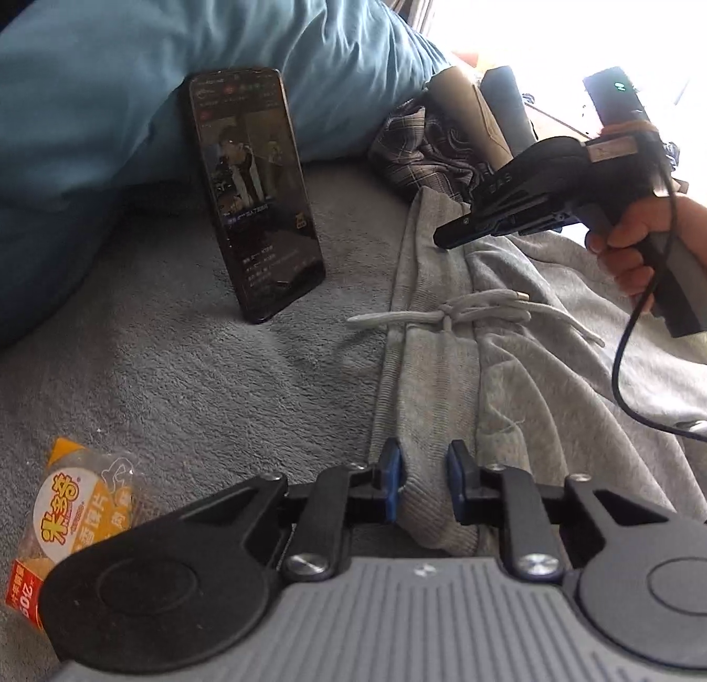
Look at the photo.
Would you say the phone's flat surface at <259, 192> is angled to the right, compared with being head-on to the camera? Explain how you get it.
Normal (right, down, forward): (0.77, 0.10, -0.63)
Result: yes

